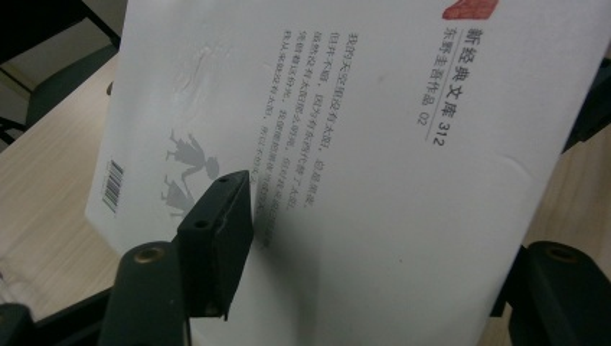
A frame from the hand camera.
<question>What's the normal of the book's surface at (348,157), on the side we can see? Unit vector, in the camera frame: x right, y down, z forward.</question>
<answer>x=-0.55, y=-0.04, z=-0.84</answer>
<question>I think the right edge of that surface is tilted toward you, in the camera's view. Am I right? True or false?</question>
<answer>True.</answer>
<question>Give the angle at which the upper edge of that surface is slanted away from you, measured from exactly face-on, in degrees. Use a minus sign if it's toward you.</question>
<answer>5</answer>
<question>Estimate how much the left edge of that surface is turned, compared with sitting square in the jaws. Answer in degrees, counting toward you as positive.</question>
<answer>-33</answer>
